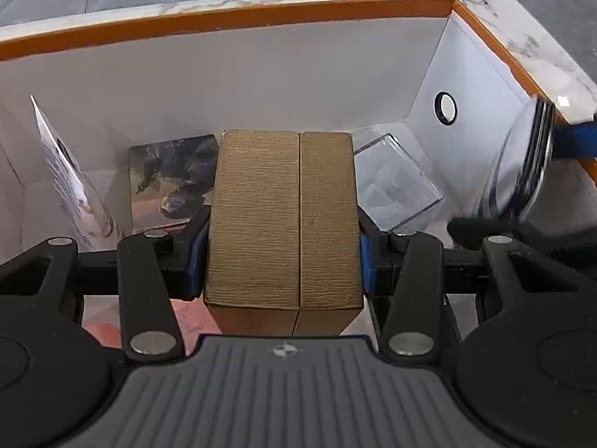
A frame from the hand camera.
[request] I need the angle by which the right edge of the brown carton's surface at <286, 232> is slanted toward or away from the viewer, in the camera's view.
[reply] Away from the viewer by 1 degree.
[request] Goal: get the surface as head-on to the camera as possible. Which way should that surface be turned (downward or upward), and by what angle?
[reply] Turn it downward by 22 degrees.
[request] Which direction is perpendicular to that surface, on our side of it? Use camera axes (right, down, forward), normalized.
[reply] (0.04, -0.38, -0.92)
